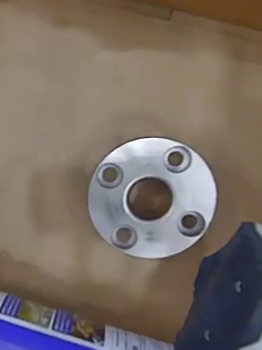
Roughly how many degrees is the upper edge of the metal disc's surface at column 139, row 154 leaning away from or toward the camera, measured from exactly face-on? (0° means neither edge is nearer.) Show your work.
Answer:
Normal (right, down, forward): (0.03, 0.09, -1.00)
Result: Toward the camera by 3°
